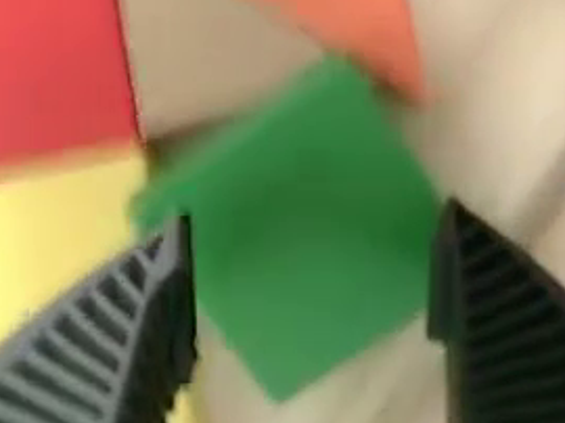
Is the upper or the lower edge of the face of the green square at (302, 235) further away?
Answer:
Lower
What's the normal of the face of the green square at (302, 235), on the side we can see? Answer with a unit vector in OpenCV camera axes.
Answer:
x=-0.05, y=0.22, z=-0.98
